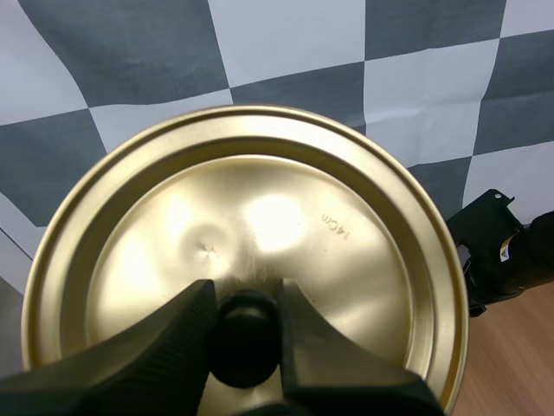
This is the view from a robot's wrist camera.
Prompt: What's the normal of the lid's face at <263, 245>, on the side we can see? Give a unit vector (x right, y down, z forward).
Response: x=0.02, y=-0.10, z=-0.99

